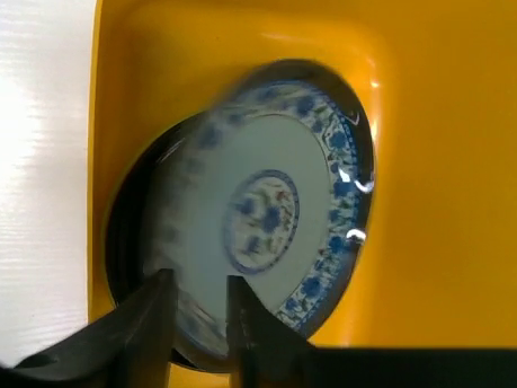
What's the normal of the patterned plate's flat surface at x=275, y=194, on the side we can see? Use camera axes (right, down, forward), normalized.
[0.43, 0.25, -0.87]
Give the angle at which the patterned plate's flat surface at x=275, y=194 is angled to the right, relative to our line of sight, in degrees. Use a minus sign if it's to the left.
28
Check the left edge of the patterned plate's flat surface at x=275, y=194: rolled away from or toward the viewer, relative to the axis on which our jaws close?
toward
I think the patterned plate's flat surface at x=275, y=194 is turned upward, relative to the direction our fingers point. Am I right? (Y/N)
Y
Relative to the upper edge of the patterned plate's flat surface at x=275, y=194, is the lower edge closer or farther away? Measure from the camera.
farther away
